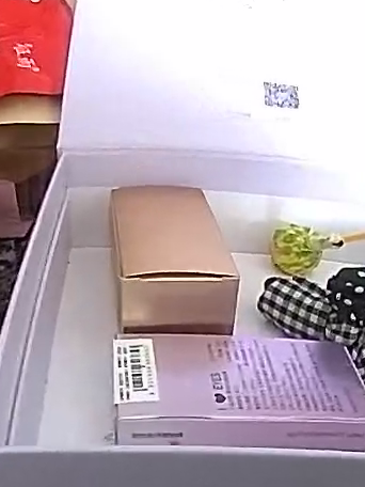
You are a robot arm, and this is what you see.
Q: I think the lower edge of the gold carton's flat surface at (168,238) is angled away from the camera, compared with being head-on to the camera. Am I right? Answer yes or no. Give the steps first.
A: Normal (right, down, forward): [0.08, -0.91, -0.42]
Result: no
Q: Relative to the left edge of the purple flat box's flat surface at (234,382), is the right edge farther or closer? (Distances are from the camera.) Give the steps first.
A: Normal (right, down, forward): [0.08, -0.90, -0.43]
Result: farther
